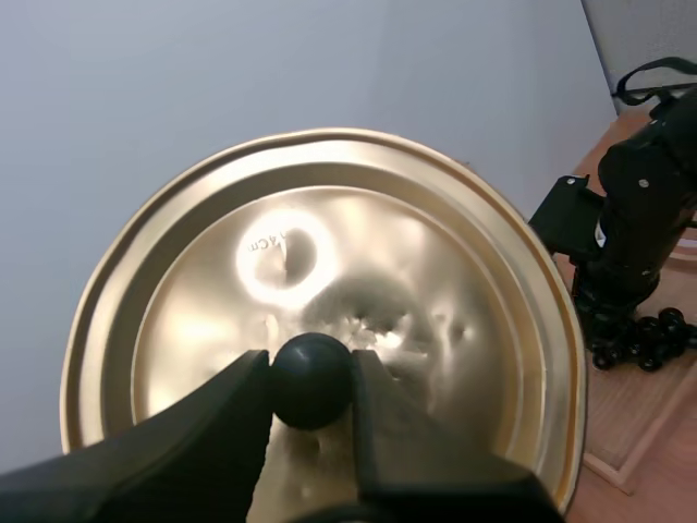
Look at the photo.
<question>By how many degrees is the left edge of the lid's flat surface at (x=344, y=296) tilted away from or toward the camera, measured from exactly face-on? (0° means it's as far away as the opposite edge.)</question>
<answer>away by 6°</answer>
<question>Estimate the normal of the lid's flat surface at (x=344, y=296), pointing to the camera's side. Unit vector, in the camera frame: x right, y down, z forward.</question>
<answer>x=-0.10, y=-0.17, z=-0.98</answer>
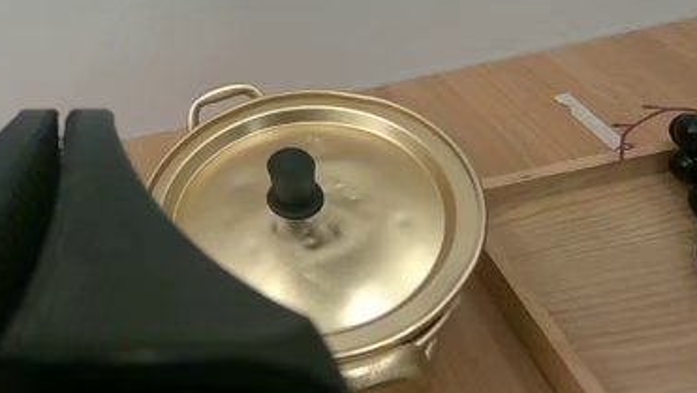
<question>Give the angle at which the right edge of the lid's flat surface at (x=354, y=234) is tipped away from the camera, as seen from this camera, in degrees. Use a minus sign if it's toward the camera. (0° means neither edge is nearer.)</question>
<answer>-4</answer>
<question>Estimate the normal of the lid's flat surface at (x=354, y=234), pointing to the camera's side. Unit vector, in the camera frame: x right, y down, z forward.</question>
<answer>x=-0.06, y=-0.74, z=-0.67</answer>
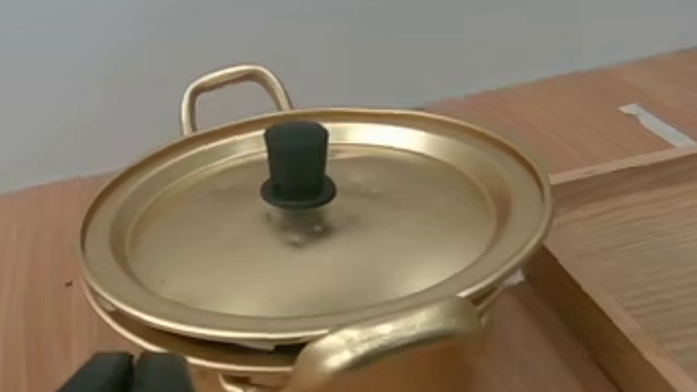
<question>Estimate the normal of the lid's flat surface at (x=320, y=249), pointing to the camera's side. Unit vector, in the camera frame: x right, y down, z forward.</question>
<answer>x=-0.08, y=-0.86, z=-0.51</answer>
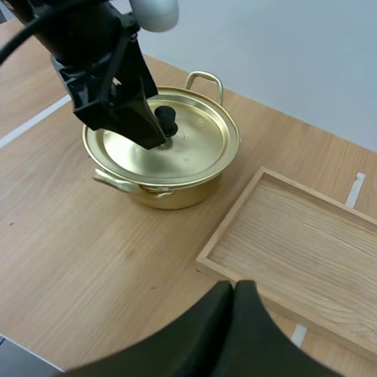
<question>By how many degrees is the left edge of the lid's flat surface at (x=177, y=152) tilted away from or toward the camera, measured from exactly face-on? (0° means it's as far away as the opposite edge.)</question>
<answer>away by 5°</answer>
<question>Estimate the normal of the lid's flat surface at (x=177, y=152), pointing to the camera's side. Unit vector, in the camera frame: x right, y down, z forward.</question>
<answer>x=-0.04, y=-0.65, z=-0.76</answer>
